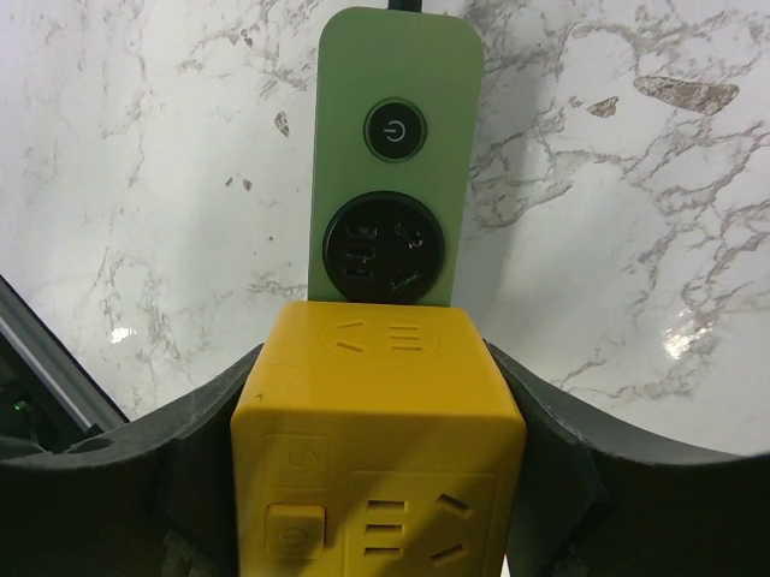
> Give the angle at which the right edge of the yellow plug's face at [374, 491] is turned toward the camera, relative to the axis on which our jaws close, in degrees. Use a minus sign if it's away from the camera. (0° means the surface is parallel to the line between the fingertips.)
-3
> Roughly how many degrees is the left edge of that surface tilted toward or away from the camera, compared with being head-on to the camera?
3 degrees toward
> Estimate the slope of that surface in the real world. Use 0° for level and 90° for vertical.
30 degrees
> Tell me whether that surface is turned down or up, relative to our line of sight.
down
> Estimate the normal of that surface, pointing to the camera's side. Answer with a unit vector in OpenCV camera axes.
[0.06, 0.20, -0.98]
